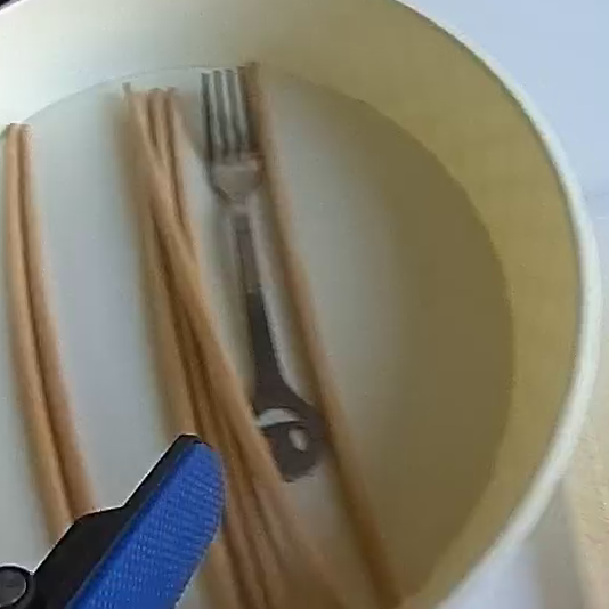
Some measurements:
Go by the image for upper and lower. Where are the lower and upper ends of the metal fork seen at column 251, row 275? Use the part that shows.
column 296, row 478 and column 221, row 69
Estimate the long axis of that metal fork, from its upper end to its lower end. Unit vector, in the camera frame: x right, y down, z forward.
(0.20, 0.86, -0.48)
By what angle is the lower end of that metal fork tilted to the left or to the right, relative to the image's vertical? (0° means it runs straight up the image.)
10° to the right
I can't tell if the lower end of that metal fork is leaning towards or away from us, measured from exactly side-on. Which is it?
Towards us
